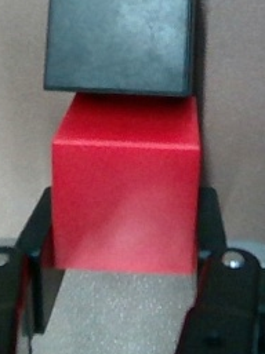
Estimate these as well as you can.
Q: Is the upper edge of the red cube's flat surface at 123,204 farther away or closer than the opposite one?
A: Closer.
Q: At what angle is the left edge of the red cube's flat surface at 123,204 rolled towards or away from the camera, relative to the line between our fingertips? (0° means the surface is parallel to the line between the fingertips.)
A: Away by 1°.
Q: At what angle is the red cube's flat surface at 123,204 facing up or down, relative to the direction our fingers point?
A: Down by 8°.
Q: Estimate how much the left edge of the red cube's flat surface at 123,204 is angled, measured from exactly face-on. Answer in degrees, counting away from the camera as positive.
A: 6
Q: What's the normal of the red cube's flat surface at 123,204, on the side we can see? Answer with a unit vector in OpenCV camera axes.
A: [-0.07, 0.46, -0.89]
